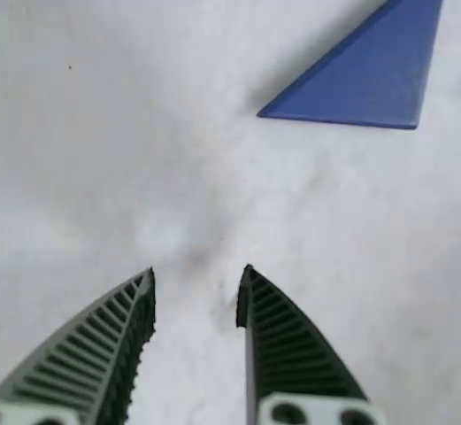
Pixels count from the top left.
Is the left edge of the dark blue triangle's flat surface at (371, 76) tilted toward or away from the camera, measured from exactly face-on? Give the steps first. Normal (right, down, forward): x=0.18, y=0.27, z=-0.95
Result: toward
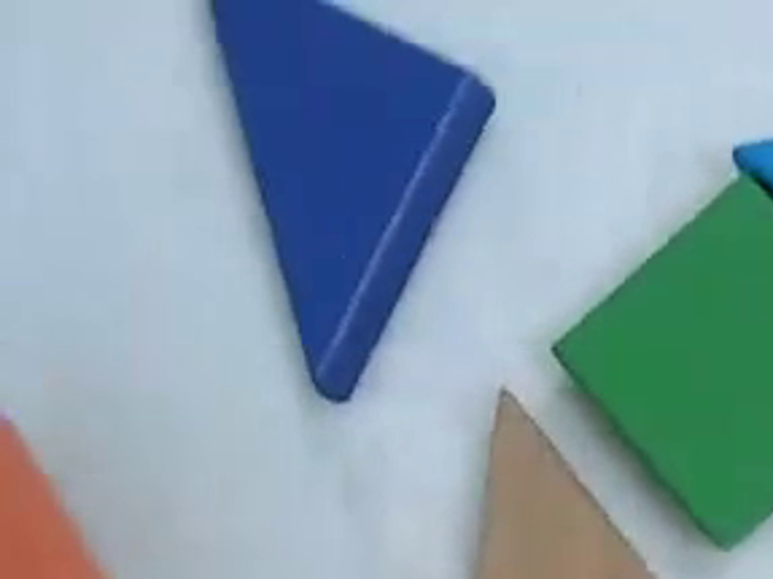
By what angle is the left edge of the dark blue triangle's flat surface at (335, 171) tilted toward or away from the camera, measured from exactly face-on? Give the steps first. Normal (right, down, forward): x=-0.48, y=-0.27, z=-0.83
Result: 32° away
